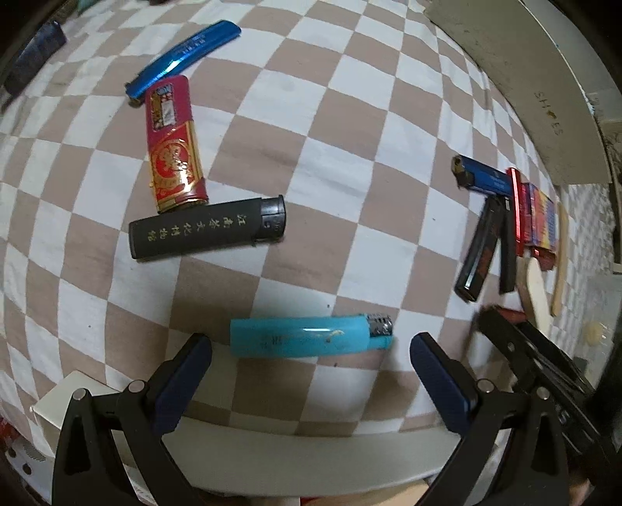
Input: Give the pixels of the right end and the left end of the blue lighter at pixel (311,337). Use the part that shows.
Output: (393,331) and (230,338)
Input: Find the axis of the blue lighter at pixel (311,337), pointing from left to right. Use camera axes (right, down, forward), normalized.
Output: (0.98, 0.03, 0.21)
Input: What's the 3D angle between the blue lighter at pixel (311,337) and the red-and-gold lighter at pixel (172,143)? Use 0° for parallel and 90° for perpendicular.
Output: 73°
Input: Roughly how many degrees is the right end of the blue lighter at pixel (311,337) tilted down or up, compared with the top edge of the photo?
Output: up by 2°
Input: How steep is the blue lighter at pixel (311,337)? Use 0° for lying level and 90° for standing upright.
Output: 1°
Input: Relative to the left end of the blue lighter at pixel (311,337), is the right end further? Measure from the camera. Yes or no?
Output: yes
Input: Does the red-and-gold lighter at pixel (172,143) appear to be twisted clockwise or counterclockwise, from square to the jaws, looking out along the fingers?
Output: counterclockwise
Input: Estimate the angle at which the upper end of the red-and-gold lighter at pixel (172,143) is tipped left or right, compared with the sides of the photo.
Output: left by 6°
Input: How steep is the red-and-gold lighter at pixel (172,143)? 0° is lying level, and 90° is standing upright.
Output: 2°
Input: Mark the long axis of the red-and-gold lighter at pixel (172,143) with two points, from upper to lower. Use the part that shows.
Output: (168,77) and (183,209)
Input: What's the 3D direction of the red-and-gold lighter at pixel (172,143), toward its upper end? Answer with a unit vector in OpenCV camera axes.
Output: (-0.25, -0.96, -0.10)
